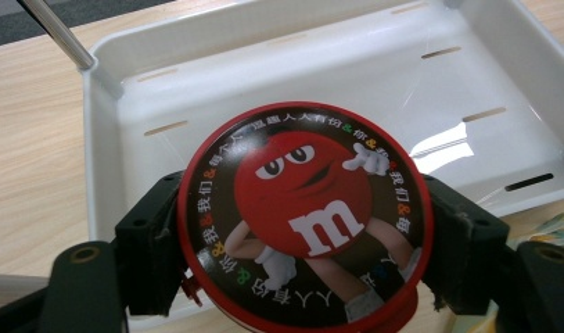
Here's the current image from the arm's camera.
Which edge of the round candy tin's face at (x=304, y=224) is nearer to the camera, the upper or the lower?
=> The lower edge.
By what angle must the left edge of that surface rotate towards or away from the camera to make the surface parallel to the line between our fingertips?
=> 0 deg.
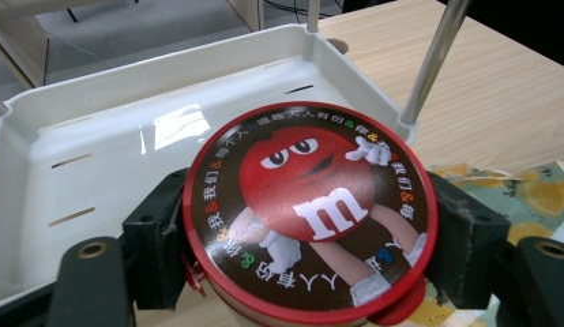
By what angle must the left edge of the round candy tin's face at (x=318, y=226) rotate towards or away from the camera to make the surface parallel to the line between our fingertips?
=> 0 deg.
